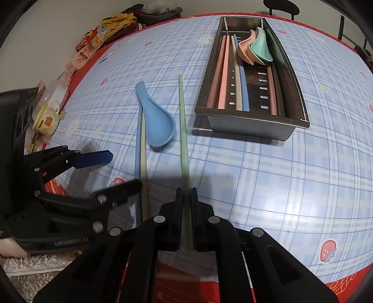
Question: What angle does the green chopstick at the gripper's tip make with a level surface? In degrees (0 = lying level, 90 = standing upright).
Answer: 0°.

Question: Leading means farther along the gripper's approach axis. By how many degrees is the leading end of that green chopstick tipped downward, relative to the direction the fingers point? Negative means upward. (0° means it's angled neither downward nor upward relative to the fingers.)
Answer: -53

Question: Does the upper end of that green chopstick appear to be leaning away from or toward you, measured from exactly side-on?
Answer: Away.

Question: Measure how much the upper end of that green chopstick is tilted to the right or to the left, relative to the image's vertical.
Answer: Left by 2°.

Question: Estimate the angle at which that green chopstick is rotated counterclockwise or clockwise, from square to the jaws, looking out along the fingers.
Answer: CCW by 3°.

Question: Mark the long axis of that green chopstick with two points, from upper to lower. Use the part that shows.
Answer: [181, 74] and [188, 250]

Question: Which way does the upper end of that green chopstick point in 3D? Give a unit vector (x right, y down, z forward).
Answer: [-0.04, -0.92, 0.40]

